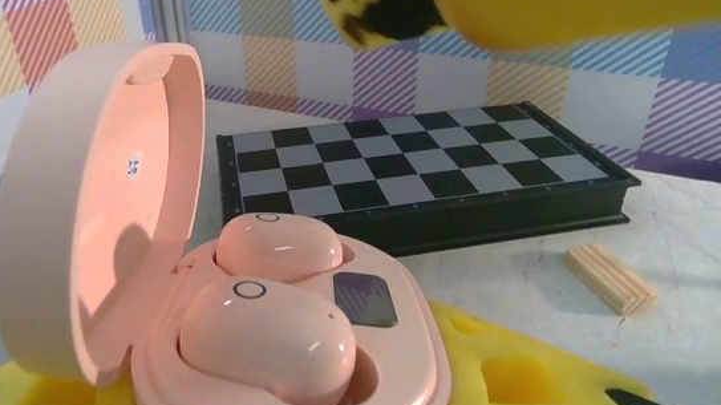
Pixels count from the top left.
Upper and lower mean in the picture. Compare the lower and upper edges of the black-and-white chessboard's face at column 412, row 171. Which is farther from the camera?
the upper edge
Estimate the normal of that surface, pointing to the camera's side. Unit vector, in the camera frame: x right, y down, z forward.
[0.02, -0.82, -0.57]
